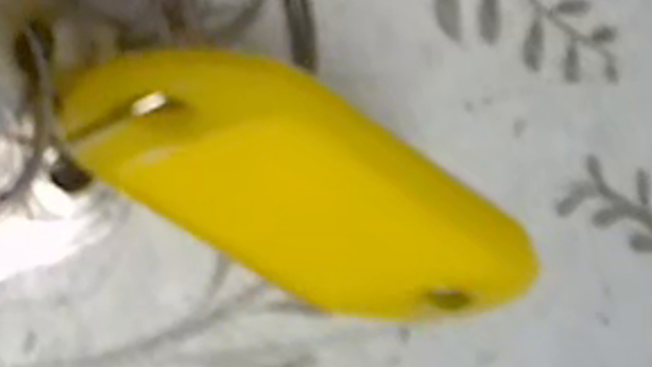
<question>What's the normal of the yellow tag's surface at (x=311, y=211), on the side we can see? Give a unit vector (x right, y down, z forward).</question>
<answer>(0.15, 0.81, -0.56)</answer>
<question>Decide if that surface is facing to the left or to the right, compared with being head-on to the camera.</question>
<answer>to the right</answer>
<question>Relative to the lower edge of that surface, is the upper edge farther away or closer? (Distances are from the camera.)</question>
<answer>closer</answer>
